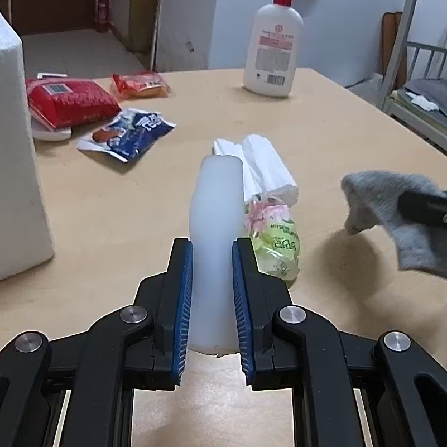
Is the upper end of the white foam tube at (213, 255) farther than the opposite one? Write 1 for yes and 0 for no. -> 1
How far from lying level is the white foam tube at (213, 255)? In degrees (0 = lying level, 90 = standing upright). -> 17°.
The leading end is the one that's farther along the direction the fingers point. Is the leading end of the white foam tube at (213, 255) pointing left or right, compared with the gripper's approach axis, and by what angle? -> 4° right.
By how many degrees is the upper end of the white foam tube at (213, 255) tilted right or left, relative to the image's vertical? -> 3° right.
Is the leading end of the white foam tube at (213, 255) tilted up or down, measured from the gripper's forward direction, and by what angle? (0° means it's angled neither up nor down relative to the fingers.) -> 35° up.
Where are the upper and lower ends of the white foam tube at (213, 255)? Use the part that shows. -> (218, 155) and (208, 354)
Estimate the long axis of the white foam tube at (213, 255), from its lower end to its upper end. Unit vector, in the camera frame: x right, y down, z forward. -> [0.03, -0.87, 0.48]
